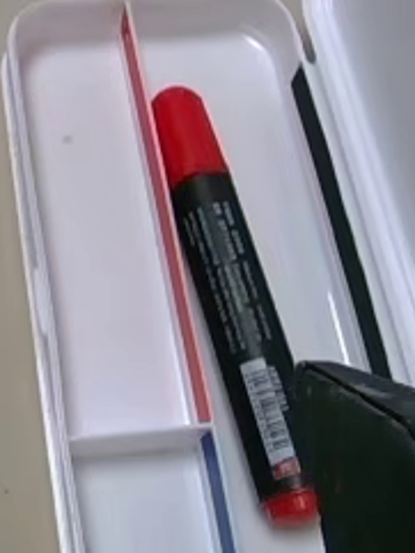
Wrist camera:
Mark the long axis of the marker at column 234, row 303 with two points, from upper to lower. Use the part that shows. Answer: column 177, row 85 and column 290, row 523
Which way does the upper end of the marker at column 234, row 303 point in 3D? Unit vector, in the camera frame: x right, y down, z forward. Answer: [-0.22, -0.89, 0.40]
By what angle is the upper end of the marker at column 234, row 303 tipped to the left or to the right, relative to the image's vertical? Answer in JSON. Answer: {"direction": "left", "degrees": 14}
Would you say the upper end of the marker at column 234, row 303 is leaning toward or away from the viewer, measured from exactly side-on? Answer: away
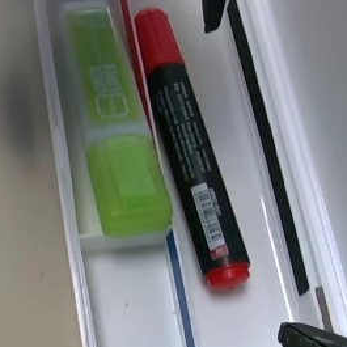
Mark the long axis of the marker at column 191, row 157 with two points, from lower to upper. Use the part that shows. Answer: column 233, row 289 and column 144, row 9
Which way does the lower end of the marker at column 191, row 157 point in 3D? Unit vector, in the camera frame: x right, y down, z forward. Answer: [0.28, 0.86, -0.42]
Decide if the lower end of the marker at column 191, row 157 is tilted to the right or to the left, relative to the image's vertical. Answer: right
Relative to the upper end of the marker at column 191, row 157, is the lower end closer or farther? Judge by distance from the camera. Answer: closer
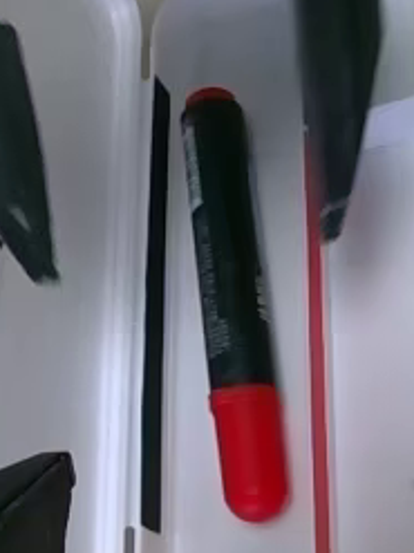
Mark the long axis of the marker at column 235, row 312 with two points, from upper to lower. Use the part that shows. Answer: column 209, row 88 and column 260, row 522
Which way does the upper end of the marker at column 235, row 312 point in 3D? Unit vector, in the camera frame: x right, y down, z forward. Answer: [-0.10, -0.90, 0.43]
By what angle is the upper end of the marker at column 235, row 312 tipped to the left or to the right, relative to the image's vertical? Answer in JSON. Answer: {"direction": "left", "degrees": 7}
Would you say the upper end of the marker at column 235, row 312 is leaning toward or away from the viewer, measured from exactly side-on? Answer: away
